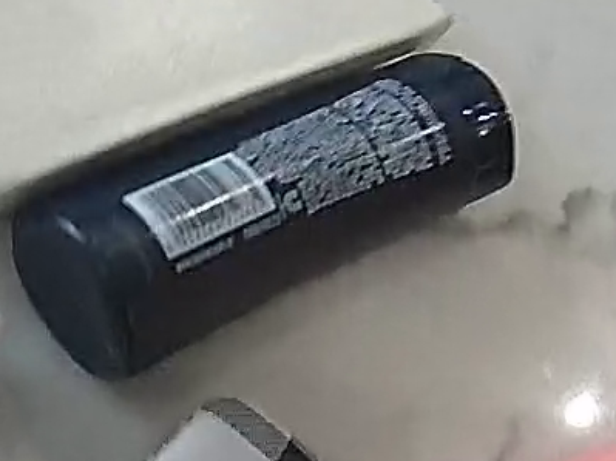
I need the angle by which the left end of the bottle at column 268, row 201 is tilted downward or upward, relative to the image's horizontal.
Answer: Down by 25°.
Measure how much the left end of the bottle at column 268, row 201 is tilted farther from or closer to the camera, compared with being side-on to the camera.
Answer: Closer by 42°.
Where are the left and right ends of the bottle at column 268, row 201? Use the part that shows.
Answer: column 36, row 312 and column 501, row 97
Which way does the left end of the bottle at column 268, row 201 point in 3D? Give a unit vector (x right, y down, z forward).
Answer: [-0.68, 0.34, -0.65]
